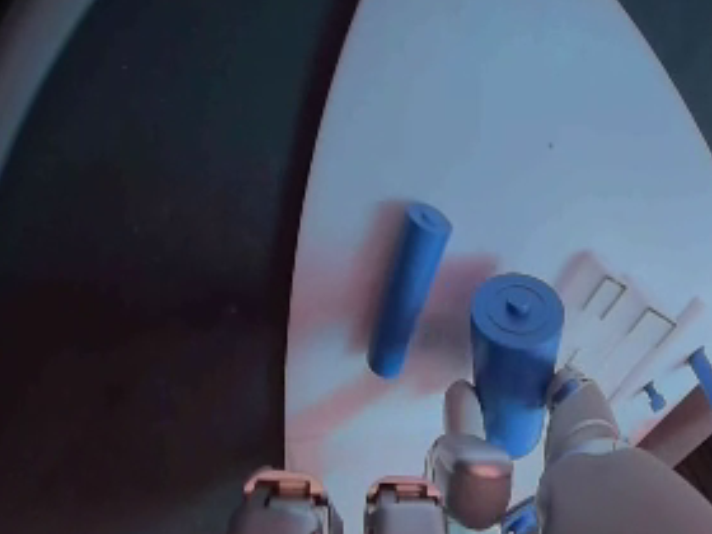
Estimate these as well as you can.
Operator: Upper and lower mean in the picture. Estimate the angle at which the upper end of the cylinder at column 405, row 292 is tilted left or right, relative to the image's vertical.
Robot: 18 degrees right
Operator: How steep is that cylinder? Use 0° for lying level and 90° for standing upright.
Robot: 1 degree
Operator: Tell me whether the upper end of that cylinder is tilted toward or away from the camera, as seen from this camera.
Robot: toward
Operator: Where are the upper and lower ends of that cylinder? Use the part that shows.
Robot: column 435, row 209 and column 380, row 375
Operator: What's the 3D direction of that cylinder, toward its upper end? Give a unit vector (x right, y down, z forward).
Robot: [0.22, -0.82, -0.53]
